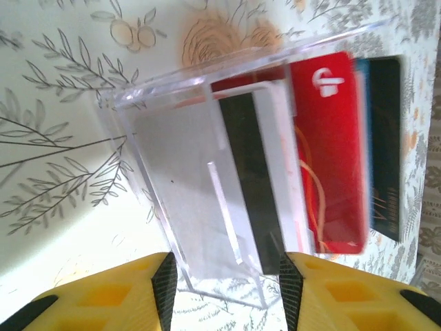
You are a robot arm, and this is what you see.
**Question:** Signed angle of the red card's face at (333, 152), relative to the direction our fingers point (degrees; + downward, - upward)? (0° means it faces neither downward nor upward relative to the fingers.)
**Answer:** 0

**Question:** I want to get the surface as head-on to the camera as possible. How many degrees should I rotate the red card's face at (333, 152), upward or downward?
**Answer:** Turn it 23 degrees upward

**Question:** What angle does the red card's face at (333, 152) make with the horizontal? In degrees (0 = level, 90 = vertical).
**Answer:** 58 degrees

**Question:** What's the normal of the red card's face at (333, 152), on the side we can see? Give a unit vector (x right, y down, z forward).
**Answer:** [-0.25, 0.43, -0.87]

